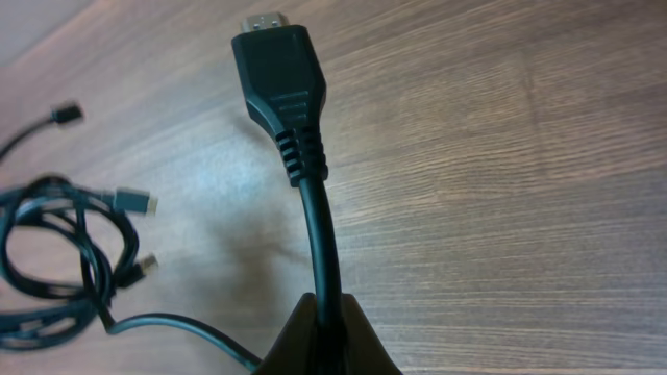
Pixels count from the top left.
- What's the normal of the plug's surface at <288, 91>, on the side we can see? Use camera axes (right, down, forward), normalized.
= [0.05, -0.32, -0.95]
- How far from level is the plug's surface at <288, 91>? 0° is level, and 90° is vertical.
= 30 degrees
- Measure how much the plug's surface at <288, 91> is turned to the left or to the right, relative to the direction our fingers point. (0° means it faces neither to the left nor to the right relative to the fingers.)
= right by 3 degrees
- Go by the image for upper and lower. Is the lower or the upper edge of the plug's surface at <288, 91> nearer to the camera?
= lower
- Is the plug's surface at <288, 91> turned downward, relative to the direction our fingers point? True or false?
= false
